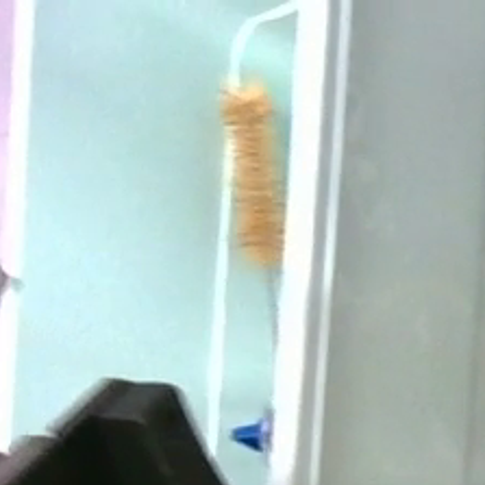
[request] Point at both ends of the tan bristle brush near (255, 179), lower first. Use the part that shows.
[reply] (264, 268) and (246, 83)
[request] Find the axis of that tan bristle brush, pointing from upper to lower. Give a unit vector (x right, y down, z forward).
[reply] (0.06, 0.98, -0.19)
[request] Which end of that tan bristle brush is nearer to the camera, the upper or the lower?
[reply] The lower end.
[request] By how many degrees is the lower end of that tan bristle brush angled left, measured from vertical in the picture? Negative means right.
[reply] -6
